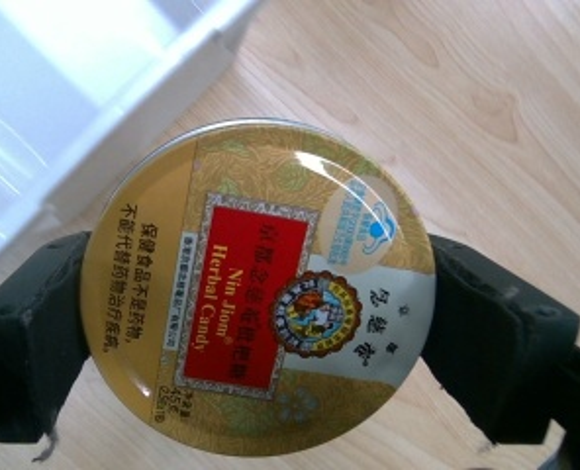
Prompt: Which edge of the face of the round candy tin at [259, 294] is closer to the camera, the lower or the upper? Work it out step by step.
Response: Normal (right, down, forward): (0.16, 0.20, -0.97)
Result: the upper edge

